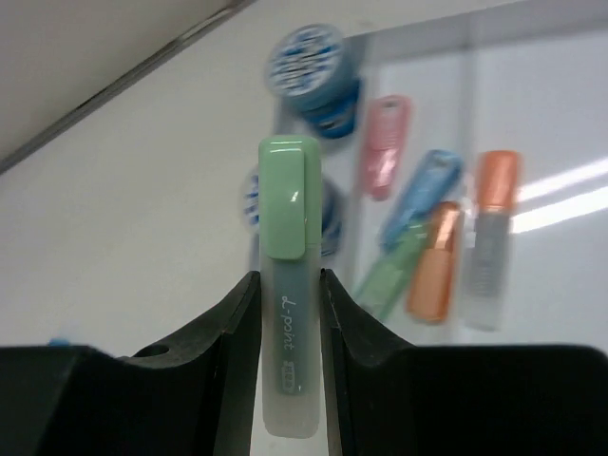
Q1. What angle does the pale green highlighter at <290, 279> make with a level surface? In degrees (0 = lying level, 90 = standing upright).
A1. 18 degrees.

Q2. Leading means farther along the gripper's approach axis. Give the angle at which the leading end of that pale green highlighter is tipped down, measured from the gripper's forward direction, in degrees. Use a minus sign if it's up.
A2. -45

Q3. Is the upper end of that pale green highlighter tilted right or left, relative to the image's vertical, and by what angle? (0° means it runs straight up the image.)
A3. 1 degree left.

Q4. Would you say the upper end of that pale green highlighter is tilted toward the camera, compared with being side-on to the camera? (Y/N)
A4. Y

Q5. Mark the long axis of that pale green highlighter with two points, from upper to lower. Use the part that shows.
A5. <288, 135> and <291, 437>

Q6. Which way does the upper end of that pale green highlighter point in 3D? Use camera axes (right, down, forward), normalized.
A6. x=-0.01, y=-1.00, z=-0.08

